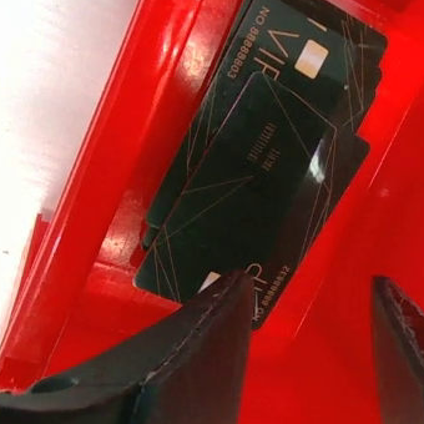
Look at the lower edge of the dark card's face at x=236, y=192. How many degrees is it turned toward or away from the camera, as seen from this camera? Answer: away from the camera by 17°
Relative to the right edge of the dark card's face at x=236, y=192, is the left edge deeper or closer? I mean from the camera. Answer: closer
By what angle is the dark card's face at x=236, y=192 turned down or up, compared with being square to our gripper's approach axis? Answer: up by 30°
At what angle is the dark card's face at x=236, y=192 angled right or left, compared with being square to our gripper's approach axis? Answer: right by 24°
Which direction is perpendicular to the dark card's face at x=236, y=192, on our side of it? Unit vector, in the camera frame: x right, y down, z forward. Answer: [0.16, 0.32, -0.93]
